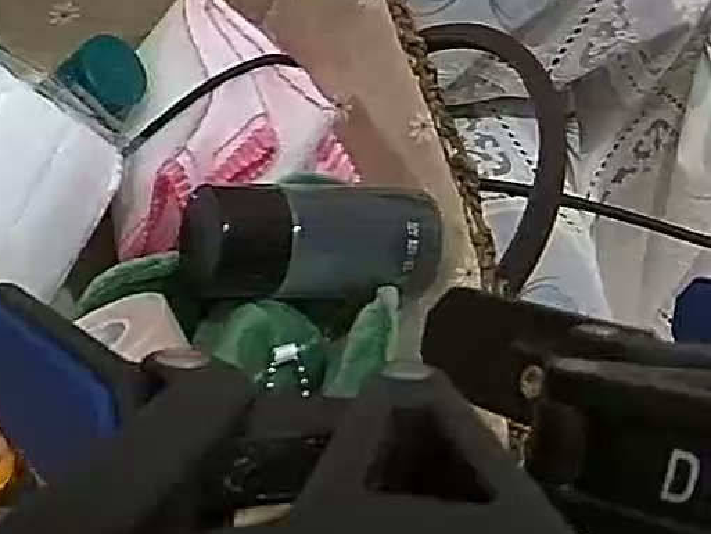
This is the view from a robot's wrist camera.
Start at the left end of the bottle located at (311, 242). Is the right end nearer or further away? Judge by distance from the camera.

Further away

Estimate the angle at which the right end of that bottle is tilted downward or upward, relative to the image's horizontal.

1° up

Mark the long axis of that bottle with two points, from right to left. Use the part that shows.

(441, 239) and (179, 243)

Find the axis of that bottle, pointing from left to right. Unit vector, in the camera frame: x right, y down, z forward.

(0.83, 0.00, 0.55)

